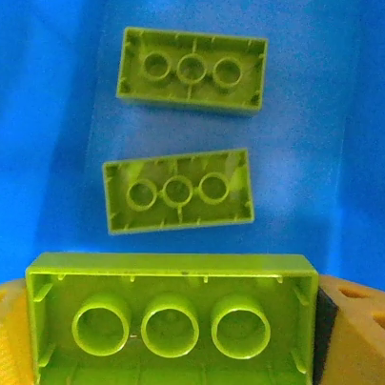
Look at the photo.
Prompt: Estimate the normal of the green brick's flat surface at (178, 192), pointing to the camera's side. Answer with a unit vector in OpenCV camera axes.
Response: (-0.01, 0.07, -1.00)

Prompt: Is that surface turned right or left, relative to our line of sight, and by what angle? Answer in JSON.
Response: {"direction": "left", "degrees": 3}

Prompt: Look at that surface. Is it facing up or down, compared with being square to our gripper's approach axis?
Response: up

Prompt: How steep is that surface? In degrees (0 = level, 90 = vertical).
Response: 2 degrees

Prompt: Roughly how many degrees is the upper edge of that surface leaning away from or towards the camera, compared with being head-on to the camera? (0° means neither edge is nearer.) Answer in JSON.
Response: {"direction": "towards", "degrees": 4}

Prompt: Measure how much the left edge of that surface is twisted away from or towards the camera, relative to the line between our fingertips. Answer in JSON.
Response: {"direction": "away", "degrees": 4}

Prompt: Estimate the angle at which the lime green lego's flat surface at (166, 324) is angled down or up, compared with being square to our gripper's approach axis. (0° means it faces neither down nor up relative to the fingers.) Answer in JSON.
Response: {"direction": "up", "degrees": 20}

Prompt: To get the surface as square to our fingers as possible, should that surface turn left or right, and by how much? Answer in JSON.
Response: {"turn": "right", "degrees": 2}

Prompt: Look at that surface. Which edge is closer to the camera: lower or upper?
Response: upper

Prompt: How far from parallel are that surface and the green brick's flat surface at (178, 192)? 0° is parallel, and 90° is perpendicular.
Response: 7 degrees

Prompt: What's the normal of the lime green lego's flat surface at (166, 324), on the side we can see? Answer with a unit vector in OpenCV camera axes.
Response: (0.02, 0.20, -0.98)

